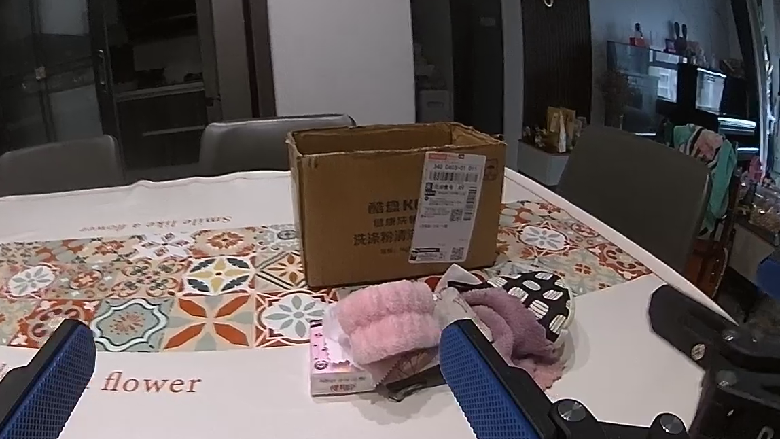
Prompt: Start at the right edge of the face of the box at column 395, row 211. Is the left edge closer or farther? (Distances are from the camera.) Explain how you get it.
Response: Normal (right, down, forward): x=0.28, y=0.39, z=-0.88
Result: Closer.

